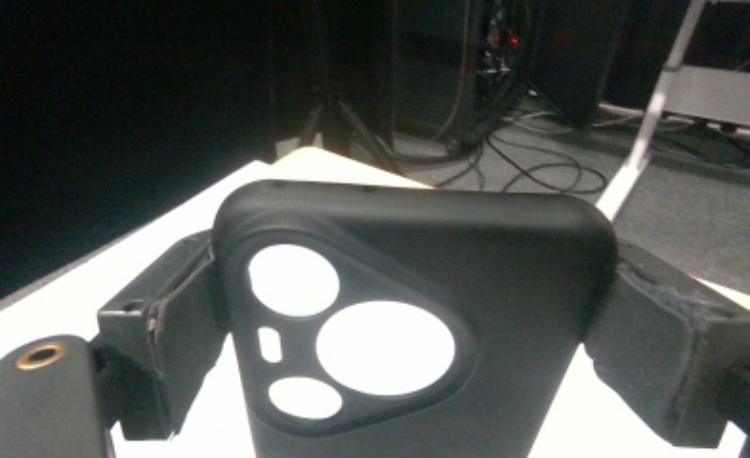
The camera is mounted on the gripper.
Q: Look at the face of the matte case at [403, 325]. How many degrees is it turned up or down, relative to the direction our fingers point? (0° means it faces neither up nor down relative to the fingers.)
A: down by 7°
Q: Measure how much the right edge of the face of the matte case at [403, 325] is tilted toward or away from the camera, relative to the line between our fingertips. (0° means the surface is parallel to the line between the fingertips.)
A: toward the camera by 4°
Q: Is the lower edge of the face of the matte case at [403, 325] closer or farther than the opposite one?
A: farther
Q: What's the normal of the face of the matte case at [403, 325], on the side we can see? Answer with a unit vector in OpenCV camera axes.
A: [-0.03, 0.42, -0.91]
